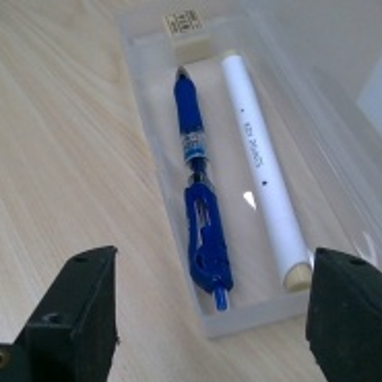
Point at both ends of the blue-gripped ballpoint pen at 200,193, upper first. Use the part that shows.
182,68 and 216,311
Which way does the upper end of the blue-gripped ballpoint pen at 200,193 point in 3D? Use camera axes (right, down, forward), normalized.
(-0.09, -0.74, 0.66)
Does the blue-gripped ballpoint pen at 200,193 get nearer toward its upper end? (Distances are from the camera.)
nope
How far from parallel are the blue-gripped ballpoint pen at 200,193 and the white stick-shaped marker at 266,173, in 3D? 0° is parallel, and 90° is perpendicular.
2°
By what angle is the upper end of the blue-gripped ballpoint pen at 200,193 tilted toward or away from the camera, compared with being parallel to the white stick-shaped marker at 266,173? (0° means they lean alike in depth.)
1° away from the camera
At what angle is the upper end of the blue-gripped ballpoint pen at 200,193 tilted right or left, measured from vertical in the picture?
8° left
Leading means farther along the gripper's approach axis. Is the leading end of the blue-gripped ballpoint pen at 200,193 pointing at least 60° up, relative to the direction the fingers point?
nope
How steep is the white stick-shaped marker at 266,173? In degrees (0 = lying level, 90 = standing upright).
0°
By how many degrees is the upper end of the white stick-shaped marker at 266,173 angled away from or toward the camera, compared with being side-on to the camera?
44° away from the camera
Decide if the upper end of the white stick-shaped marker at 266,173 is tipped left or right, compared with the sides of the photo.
left
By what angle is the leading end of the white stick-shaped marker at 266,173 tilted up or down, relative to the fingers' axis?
38° up
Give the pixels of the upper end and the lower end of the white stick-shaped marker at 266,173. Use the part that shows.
230,52 and 301,289
